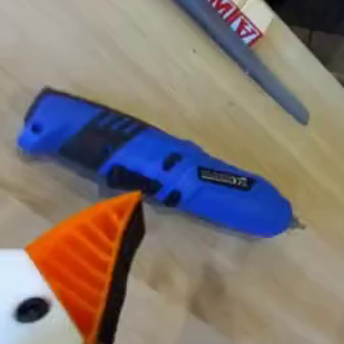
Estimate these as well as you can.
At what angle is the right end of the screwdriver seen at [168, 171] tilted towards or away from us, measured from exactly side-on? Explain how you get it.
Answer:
Ends: right [296, 227]; left [27, 110]
Axis, left to right (right, down, forward): [0.87, 0.38, 0.32]
Result: Away by 20°.
